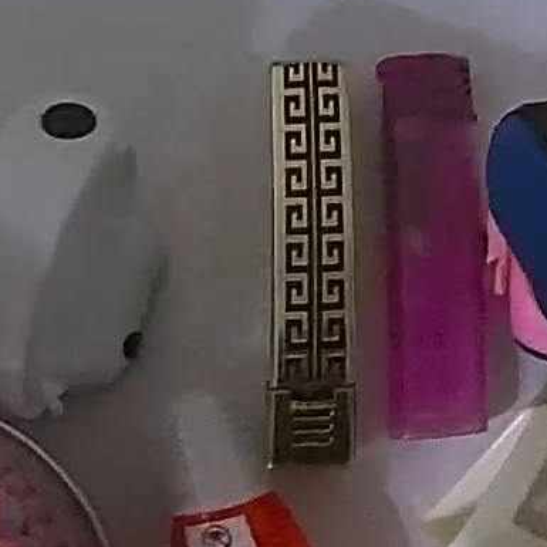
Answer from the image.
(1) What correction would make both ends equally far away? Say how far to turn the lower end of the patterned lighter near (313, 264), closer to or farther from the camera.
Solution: Turn it 7° farther from the camera
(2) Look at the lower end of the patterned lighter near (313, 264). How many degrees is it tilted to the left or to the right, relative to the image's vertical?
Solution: 2° right
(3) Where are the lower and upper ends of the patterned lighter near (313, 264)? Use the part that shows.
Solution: (315, 465) and (304, 60)
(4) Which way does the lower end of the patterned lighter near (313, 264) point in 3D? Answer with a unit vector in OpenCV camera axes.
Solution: [0.03, 0.99, -0.11]
